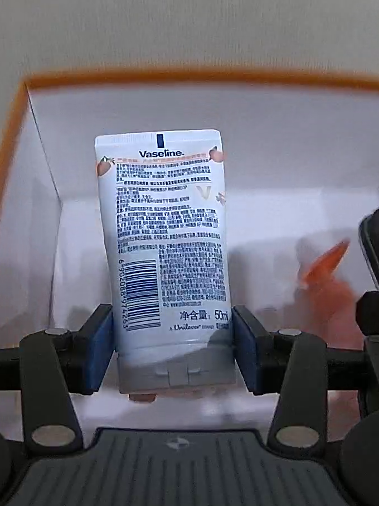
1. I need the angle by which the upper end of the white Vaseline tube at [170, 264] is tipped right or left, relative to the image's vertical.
Left by 4°
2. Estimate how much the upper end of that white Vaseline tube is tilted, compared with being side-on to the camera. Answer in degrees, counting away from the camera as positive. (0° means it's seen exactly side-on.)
14
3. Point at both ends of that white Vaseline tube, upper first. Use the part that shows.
[161, 131] and [179, 397]
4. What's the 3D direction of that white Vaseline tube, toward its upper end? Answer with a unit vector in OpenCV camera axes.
x=-0.08, y=-0.97, z=0.25
